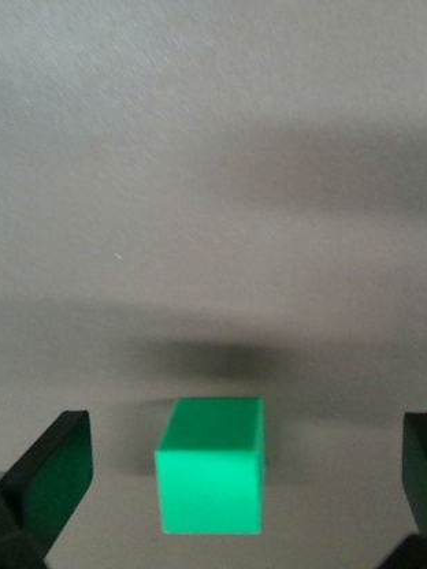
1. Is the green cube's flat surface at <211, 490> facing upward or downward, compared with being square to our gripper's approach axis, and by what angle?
5° down
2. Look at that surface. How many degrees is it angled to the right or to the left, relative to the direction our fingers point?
2° left
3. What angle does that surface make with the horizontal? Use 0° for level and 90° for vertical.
5°
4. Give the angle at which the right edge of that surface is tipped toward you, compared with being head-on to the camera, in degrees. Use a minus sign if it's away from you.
10
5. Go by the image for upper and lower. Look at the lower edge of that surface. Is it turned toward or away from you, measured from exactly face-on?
Away
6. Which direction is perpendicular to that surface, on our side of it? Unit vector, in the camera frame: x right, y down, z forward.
(-0.16, 0.24, -0.96)
